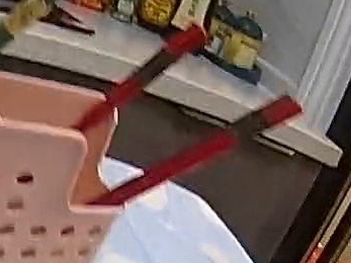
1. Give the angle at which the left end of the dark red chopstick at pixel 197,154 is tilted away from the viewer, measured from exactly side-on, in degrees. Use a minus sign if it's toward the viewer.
7
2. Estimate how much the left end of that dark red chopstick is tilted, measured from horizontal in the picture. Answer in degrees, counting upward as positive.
-28
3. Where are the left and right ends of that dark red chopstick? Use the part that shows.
95,209 and 298,101
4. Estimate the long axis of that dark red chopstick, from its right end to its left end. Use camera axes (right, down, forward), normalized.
[-0.86, 0.50, 0.13]
